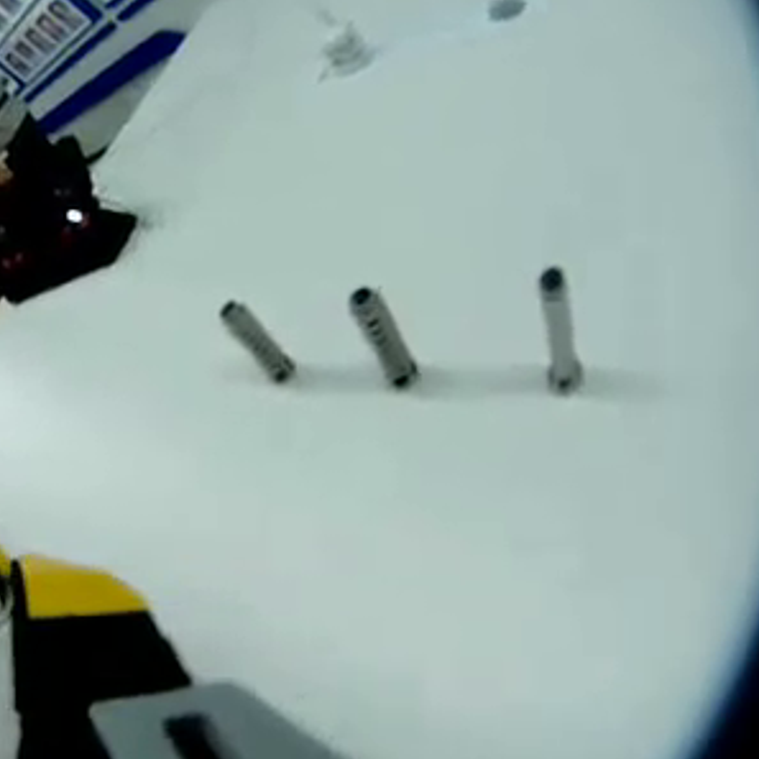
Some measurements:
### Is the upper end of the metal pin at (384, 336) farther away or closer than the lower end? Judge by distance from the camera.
closer

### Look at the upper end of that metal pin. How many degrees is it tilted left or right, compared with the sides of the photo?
27 degrees left

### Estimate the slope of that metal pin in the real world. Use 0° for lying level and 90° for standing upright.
88 degrees

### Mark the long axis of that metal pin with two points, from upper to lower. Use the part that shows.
(358, 289) and (408, 385)

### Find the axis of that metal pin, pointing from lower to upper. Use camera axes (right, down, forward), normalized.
(-0.35, -0.57, -0.74)

